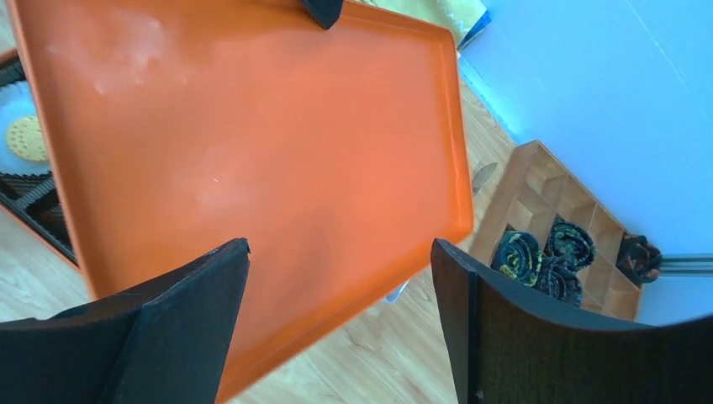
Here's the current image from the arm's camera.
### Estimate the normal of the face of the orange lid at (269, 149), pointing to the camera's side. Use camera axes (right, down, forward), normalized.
x=0.73, y=0.00, z=-0.68

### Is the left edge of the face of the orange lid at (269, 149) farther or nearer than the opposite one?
Nearer

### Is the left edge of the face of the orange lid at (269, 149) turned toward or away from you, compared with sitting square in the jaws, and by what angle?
47 degrees toward me

